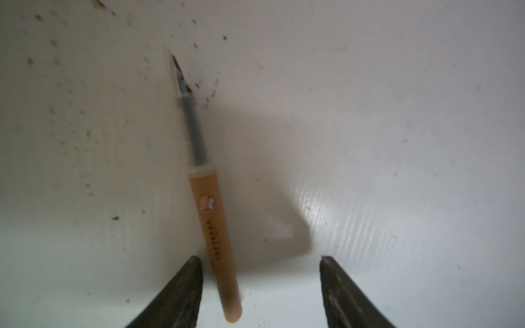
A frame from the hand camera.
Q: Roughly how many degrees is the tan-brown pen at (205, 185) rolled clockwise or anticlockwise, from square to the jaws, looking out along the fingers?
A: 10° anticlockwise
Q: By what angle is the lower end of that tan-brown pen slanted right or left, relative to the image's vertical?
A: 12° right
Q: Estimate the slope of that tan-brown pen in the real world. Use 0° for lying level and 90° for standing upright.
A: 5°
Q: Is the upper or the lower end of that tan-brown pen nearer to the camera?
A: upper
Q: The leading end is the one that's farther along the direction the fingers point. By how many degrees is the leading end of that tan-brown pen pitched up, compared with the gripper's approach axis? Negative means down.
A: 74
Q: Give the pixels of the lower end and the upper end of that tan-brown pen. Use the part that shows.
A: (235, 322) and (176, 54)
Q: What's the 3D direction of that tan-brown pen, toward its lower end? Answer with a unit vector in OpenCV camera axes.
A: [0.17, 0.97, 0.18]
